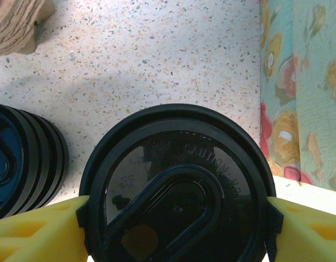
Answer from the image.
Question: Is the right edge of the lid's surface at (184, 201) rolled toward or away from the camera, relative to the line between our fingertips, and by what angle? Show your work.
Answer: Normal (right, down, forward): x=-0.03, y=-0.11, z=-0.99
Line between the fingertips: x=1.00, y=0.00, z=-0.05
Result: 1° away.

